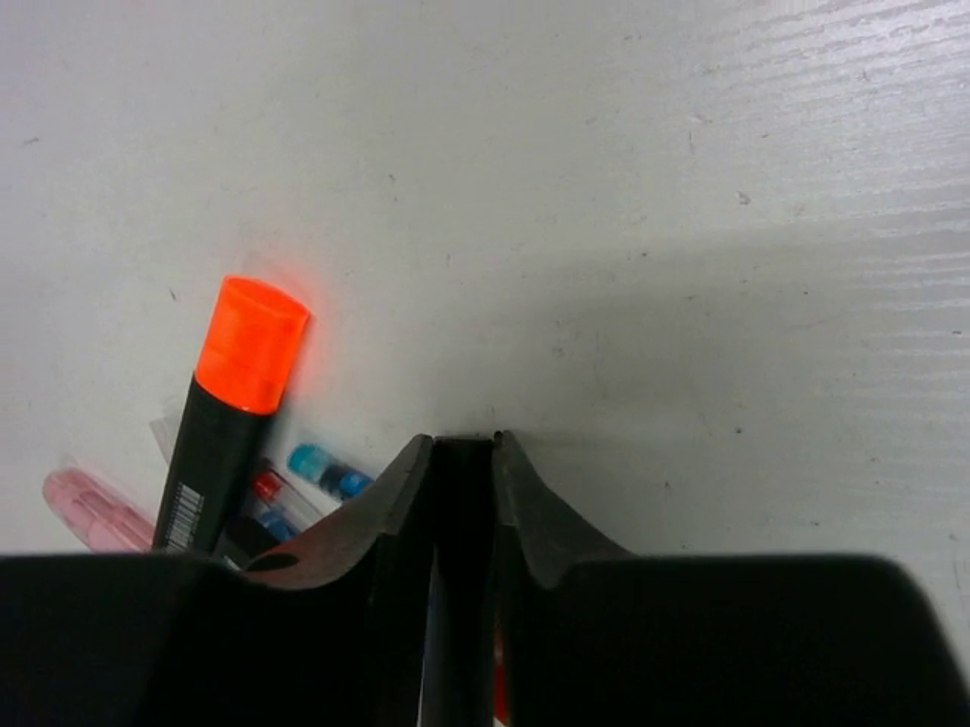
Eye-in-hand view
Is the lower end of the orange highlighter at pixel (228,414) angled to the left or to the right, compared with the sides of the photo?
To the left.
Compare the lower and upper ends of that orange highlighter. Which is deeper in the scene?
The lower end.
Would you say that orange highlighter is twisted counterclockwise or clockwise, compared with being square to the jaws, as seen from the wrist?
Clockwise.
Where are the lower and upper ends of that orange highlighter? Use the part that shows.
(185,554) and (269,284)
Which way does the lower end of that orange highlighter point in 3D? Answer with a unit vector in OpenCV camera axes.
[-0.40, 0.85, 0.33]
